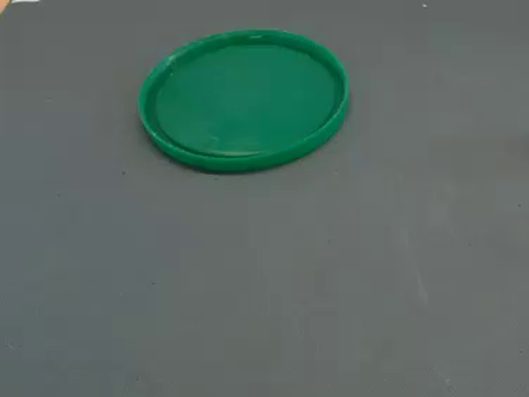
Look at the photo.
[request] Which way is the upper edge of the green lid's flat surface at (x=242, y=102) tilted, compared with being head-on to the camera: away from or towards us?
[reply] Away from us
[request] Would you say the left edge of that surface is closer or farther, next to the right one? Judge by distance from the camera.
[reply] Farther
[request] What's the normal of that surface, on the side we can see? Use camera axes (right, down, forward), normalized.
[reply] (-0.17, -0.69, -0.70)
